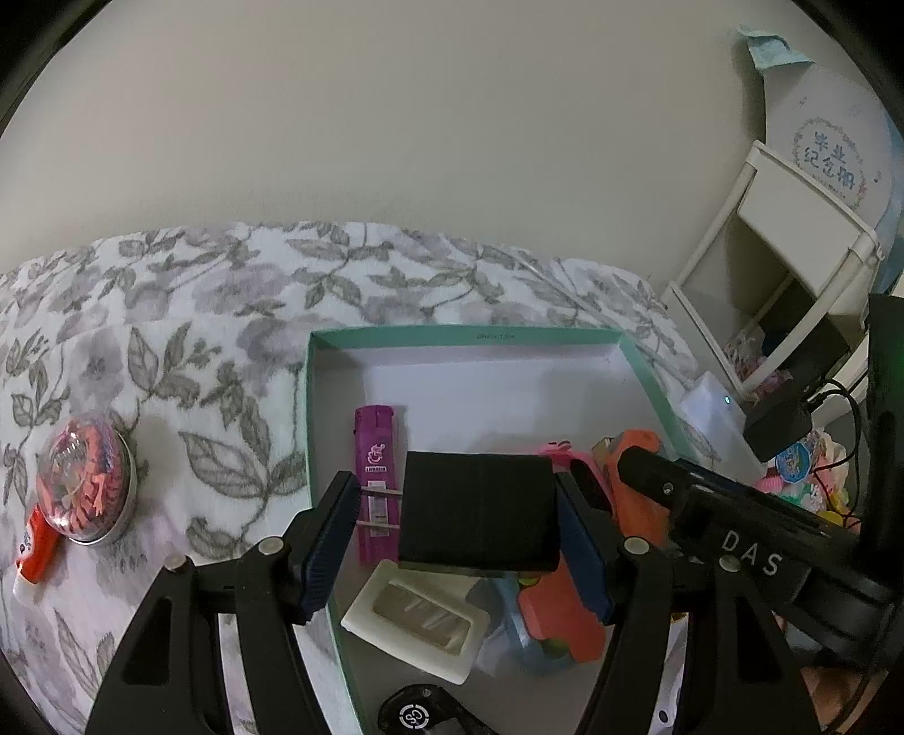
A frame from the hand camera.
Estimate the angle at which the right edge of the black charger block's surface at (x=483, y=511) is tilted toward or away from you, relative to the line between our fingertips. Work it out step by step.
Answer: Normal (right, down, forward): [0.08, -0.45, -0.89]
Line between the fingertips: [1.00, 0.01, 0.02]
Result: Away by 4°.
